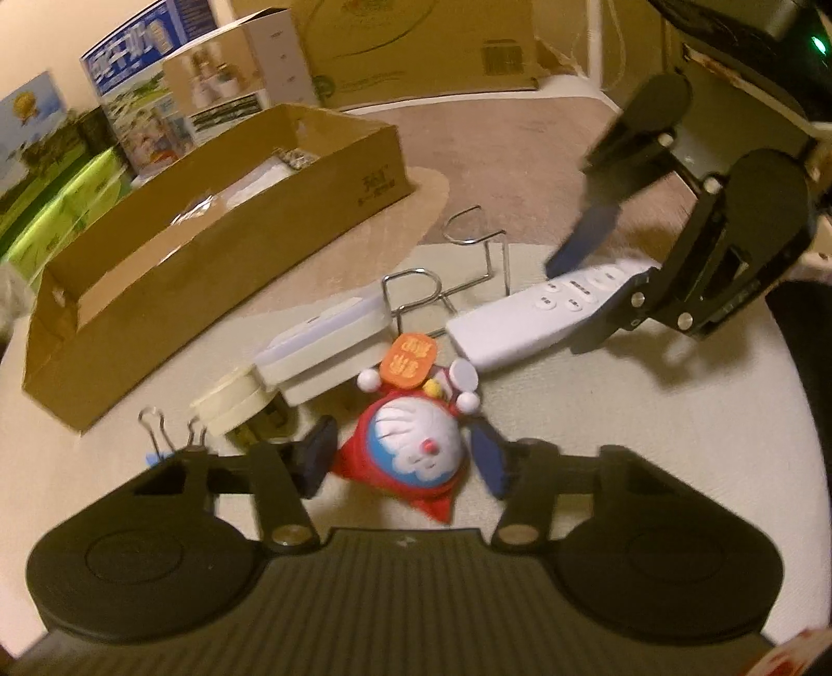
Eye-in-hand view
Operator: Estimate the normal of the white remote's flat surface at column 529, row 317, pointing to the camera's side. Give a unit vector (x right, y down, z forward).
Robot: [-0.13, -0.63, -0.77]
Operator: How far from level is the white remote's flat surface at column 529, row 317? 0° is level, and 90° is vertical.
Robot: 2 degrees
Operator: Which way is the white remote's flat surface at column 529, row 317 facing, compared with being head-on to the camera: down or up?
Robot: up
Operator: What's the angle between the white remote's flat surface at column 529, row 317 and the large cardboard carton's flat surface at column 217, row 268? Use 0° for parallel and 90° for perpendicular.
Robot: 88 degrees
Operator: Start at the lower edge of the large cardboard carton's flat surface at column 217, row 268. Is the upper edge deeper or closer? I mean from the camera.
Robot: closer
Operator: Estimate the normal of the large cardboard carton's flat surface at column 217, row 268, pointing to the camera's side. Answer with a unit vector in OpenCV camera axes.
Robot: [0.66, 0.54, -0.52]
